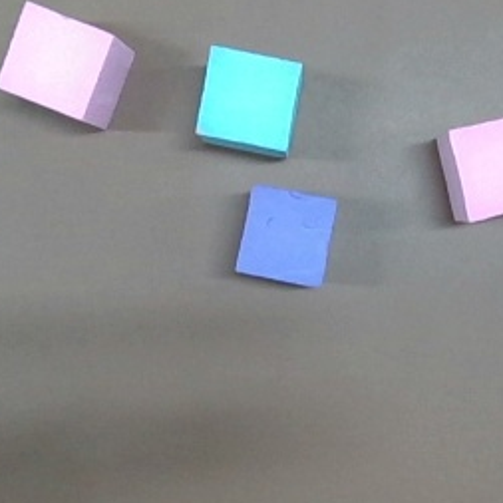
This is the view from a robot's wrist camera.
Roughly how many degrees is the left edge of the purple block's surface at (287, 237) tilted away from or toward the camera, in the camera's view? Away by 3°
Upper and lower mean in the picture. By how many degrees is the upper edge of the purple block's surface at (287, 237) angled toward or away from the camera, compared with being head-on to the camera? Away by 1°
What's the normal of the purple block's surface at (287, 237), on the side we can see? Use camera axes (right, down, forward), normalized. (-0.09, 0.00, -1.00)
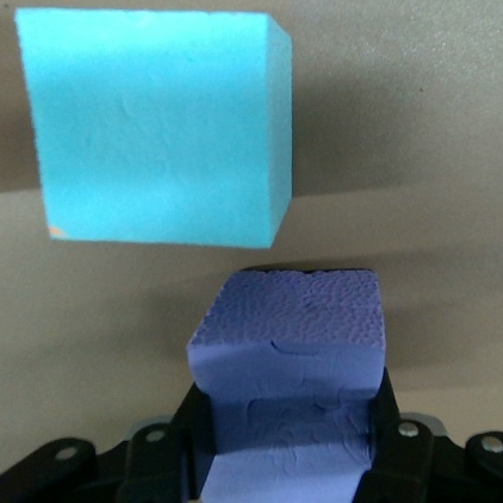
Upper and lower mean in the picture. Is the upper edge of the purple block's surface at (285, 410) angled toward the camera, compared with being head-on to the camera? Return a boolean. True
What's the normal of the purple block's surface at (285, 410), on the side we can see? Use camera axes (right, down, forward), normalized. (-0.17, 0.29, -0.94)
